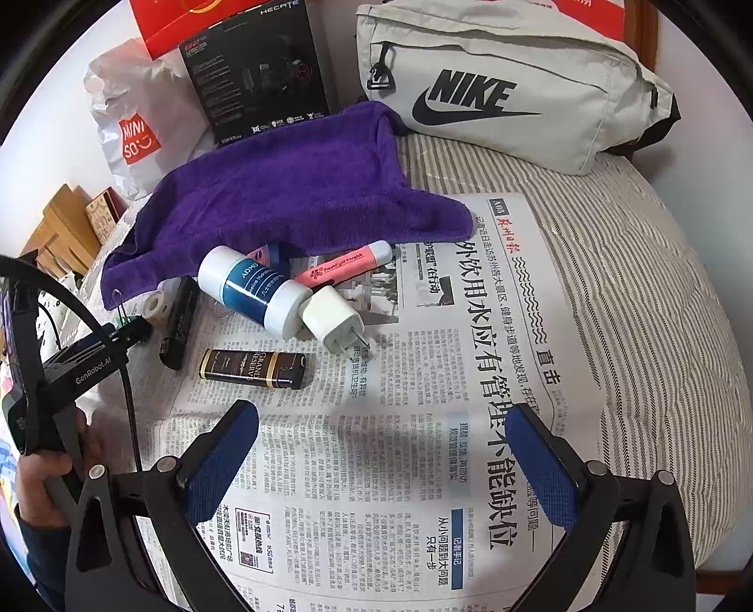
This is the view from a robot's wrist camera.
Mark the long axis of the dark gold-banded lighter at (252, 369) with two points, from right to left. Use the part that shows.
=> (306, 372) and (199, 364)
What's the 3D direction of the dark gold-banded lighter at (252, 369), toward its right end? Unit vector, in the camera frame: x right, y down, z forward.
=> [0.99, -0.02, -0.15]
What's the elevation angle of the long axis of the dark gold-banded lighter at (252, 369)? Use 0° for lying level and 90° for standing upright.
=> 1°
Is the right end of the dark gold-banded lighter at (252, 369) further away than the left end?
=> No
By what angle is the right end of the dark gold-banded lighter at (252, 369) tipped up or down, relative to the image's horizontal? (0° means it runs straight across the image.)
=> Down by 4°
